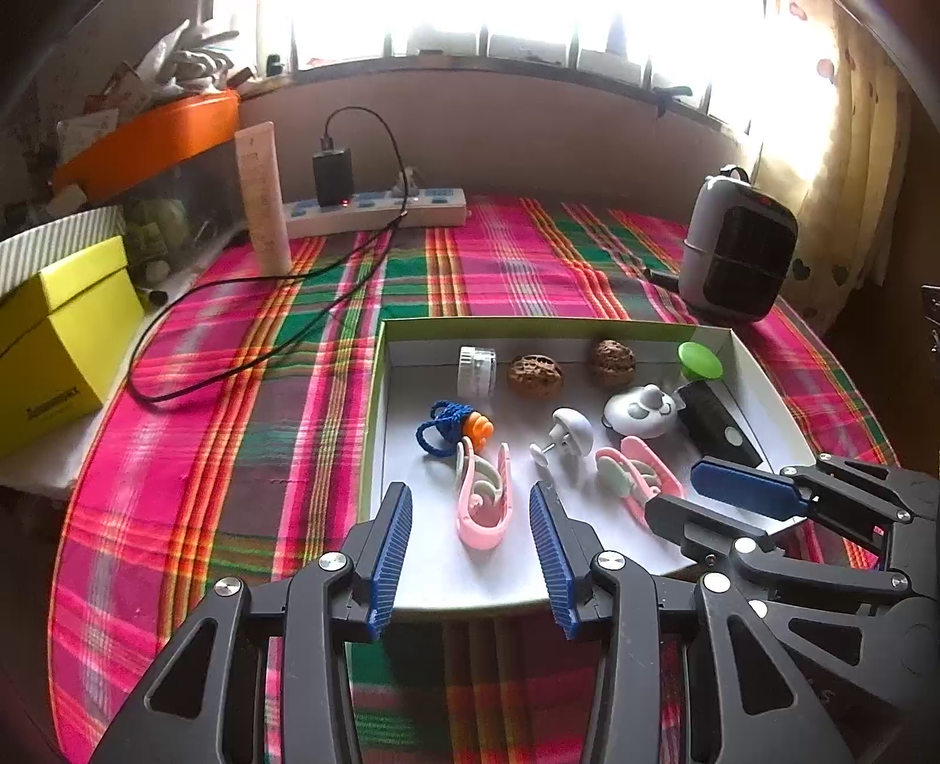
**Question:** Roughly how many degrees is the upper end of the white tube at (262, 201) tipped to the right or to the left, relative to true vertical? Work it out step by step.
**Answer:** Ends: upper (252, 125); lower (277, 276)
Axis, lower to upper (right, down, forward): (0.03, -0.75, -0.66)
Up: (0.05, -0.69, -0.72)
Result: To the right by 2°.

